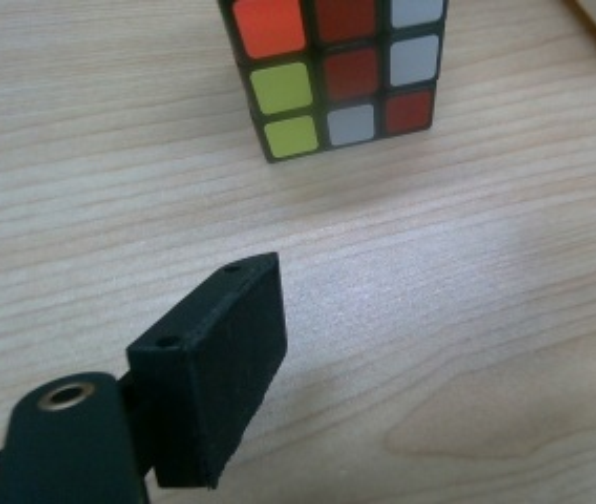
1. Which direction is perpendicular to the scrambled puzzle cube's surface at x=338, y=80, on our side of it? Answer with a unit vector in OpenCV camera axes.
[0.23, 0.82, -0.52]
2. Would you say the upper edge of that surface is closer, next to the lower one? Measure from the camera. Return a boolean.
true
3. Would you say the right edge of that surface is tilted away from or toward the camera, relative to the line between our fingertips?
away from the camera
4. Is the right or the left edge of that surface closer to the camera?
the left edge
